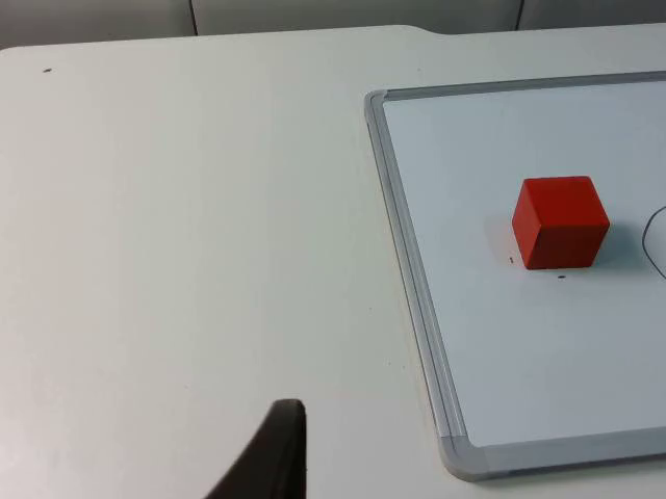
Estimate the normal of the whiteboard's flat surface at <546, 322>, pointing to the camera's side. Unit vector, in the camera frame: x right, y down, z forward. x=-0.02, y=-0.67, z=-0.75
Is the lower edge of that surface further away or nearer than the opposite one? Nearer
